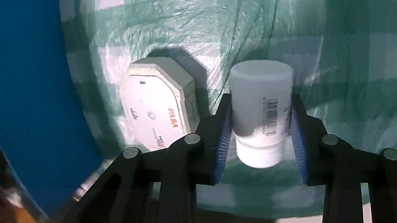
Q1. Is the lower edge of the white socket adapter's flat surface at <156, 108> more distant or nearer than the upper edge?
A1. more distant

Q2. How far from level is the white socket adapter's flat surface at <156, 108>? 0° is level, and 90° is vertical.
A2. 1°

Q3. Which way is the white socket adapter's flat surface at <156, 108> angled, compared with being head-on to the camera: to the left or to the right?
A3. to the left

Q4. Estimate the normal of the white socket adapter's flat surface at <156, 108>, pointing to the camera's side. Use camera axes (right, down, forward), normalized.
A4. x=-0.33, y=0.47, z=-0.82

